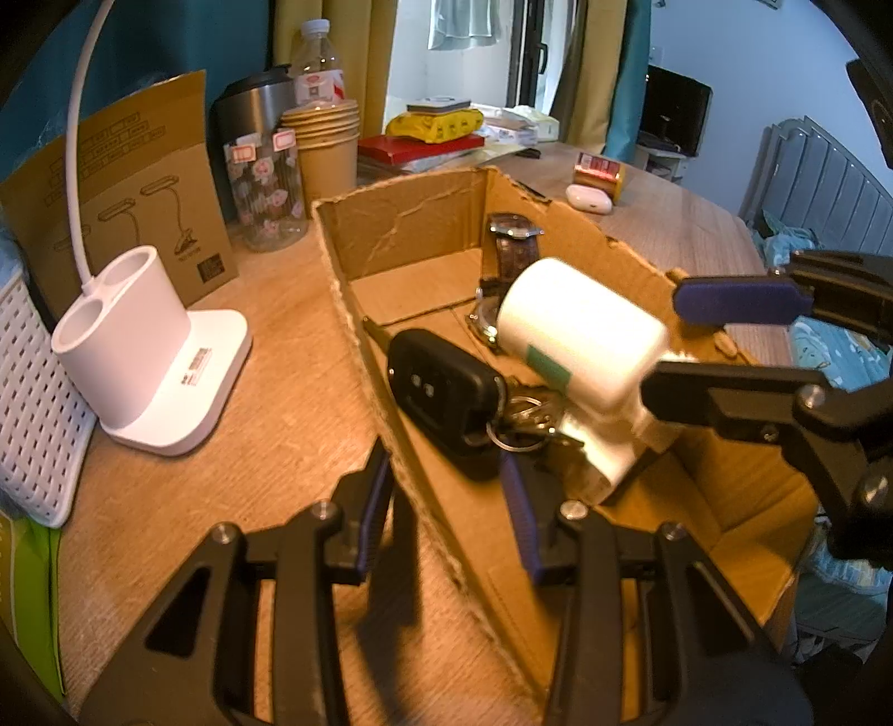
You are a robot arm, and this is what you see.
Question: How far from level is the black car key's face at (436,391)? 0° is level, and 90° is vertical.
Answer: 65°

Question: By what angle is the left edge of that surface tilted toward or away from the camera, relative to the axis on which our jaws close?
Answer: away by 51°

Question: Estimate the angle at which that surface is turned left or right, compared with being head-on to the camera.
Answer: left by 52°

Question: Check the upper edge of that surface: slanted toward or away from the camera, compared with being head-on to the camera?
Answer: toward

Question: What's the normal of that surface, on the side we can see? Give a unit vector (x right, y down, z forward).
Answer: [-0.76, 0.07, -0.64]

